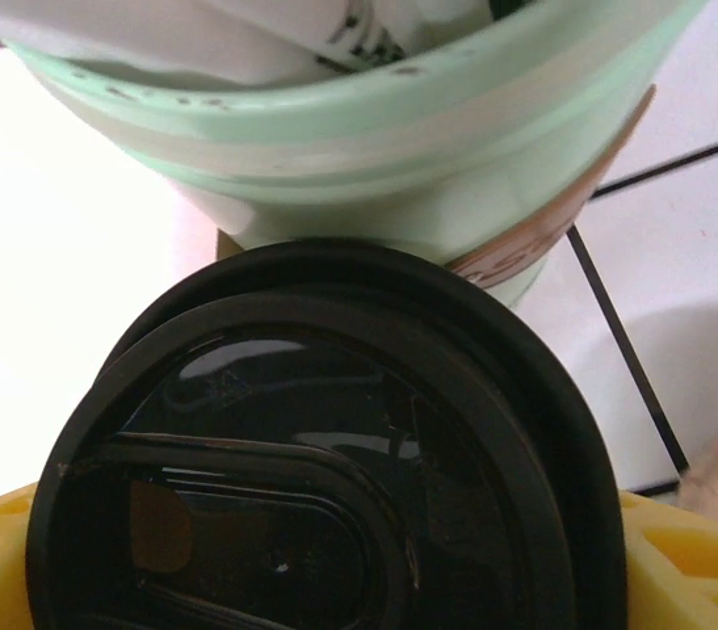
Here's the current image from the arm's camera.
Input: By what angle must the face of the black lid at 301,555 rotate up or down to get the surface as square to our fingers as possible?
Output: turn it 33° down
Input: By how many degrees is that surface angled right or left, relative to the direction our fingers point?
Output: 18° left
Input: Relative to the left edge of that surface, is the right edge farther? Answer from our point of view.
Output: no
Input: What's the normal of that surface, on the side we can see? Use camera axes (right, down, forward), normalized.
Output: [-0.16, -0.11, -0.98]
